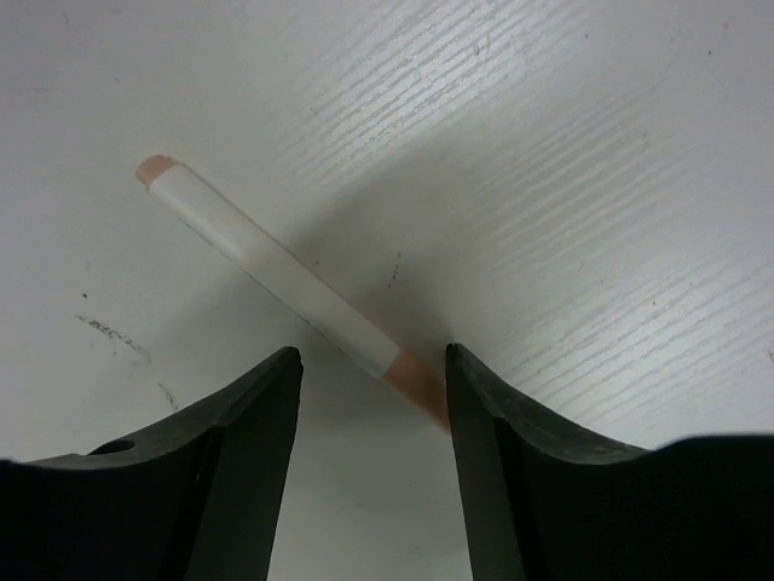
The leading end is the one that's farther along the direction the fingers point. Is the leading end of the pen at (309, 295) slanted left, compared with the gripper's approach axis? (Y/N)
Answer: Y
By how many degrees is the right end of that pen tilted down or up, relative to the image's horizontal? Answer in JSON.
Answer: {"direction": "down", "degrees": 39}
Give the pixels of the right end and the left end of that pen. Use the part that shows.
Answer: (459, 418) and (144, 160)
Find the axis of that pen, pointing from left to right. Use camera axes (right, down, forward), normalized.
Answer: x=0.76, y=0.64, z=0.13
